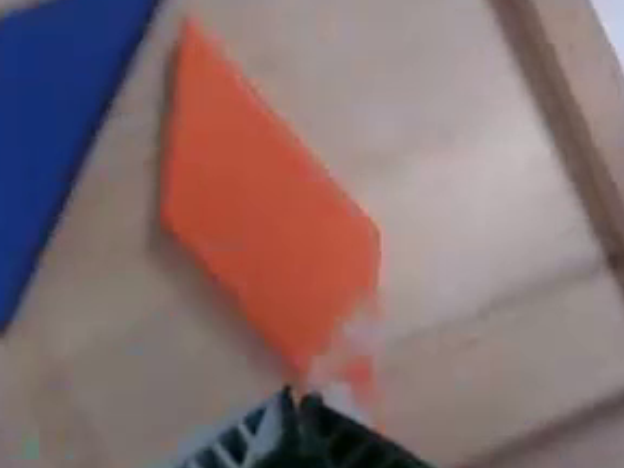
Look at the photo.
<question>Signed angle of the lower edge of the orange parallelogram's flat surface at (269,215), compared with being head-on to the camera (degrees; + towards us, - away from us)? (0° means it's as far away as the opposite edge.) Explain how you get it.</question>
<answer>Normal (right, down, forward): (0.05, -0.01, -1.00)
Result: 2</answer>
